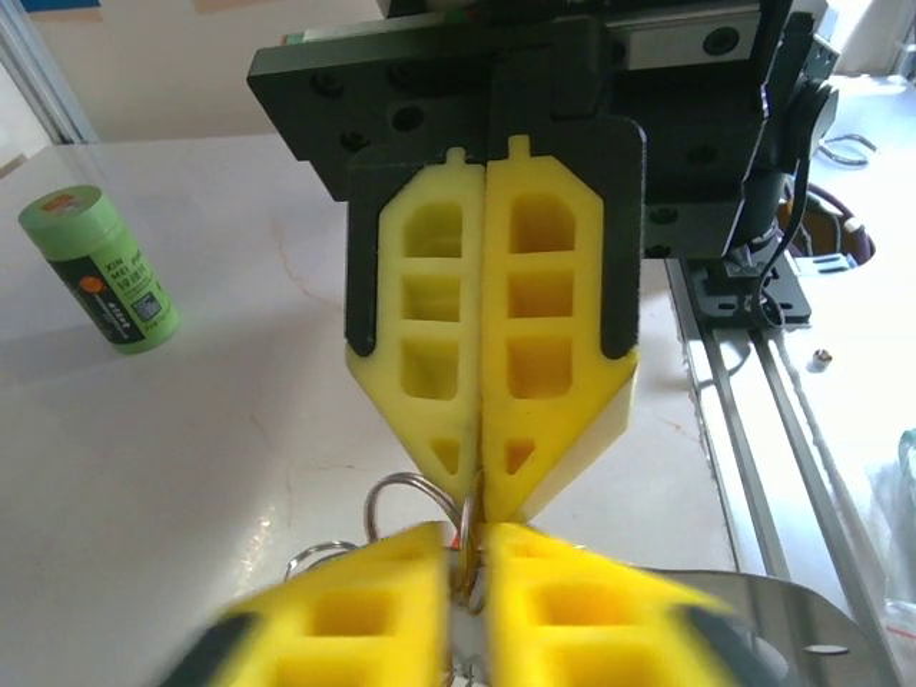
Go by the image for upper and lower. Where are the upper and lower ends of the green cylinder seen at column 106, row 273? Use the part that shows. column 46, row 194 and column 158, row 344
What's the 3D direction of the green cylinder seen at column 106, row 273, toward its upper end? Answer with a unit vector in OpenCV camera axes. [-0.15, -0.70, -0.70]
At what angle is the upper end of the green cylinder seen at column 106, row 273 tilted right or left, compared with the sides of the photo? left by 37°
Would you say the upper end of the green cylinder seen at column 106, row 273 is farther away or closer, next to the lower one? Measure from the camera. closer
